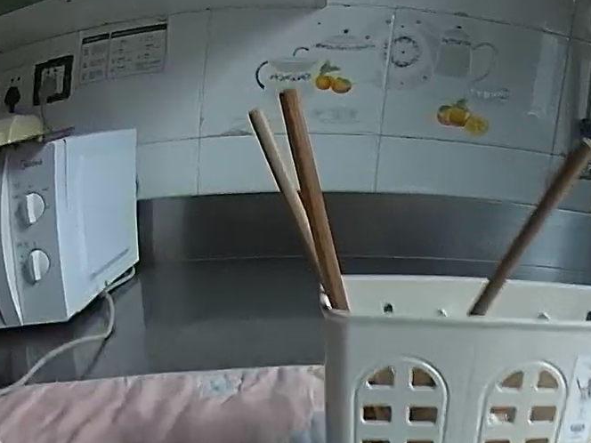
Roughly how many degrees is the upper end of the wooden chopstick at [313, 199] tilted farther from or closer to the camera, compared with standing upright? Closer by 11°
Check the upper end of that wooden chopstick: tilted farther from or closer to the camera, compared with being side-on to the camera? Closer
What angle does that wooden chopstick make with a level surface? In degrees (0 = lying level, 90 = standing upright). 71°
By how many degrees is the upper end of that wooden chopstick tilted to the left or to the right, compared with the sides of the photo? Left by 13°
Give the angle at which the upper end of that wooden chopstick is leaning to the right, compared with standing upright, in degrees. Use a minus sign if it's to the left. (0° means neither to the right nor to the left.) -15
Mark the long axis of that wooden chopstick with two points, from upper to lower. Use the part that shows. [289, 88] and [341, 311]
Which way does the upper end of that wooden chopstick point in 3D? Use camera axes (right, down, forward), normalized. x=-0.26, y=-0.90, z=-0.35
